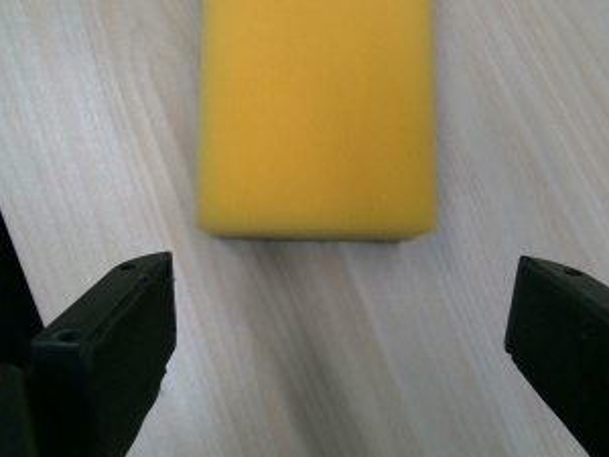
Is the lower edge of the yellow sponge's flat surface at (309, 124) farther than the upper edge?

no

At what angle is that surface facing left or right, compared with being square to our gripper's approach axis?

2° right

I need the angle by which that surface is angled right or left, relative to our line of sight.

4° right

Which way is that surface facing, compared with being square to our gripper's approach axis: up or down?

up

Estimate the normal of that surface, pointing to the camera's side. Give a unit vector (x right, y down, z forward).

x=0.05, y=-0.08, z=-1.00

